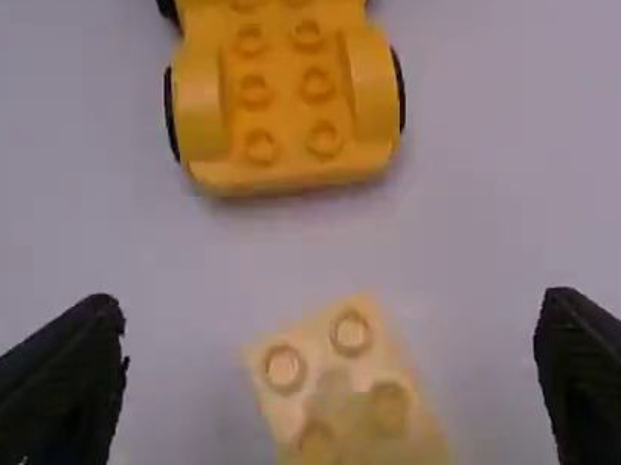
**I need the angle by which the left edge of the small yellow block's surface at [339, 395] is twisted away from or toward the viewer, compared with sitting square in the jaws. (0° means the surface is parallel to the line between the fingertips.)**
toward by 4 degrees

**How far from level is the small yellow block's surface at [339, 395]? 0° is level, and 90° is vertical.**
4 degrees

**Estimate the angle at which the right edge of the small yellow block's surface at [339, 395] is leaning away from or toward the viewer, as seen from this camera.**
away by 5 degrees

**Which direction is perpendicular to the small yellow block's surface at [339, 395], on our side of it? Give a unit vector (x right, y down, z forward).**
[0.03, -0.28, -0.96]

